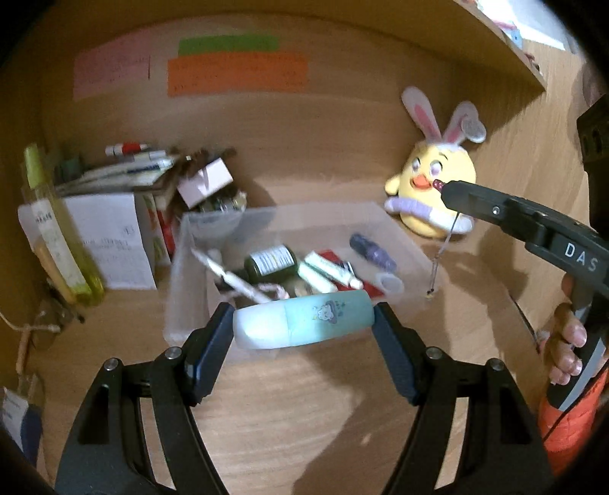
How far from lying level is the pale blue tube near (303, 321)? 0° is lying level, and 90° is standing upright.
6°
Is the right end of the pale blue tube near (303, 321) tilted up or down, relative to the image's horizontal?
Up
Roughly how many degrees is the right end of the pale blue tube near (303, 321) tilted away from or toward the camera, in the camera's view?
7° away
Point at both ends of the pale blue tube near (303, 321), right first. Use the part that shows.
(372, 305) and (233, 331)
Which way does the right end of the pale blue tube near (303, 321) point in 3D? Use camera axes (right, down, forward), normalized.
[0.98, -0.14, 0.16]
